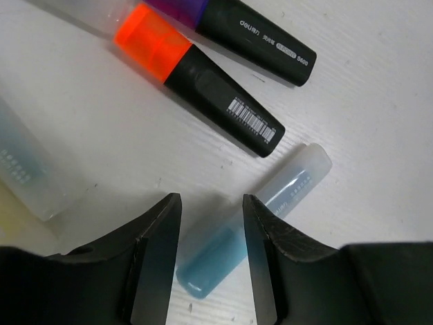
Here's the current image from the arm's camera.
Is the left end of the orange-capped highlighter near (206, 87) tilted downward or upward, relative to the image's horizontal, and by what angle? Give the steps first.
Ends: left (125, 21); right (277, 145)
Result: 39 deg upward.
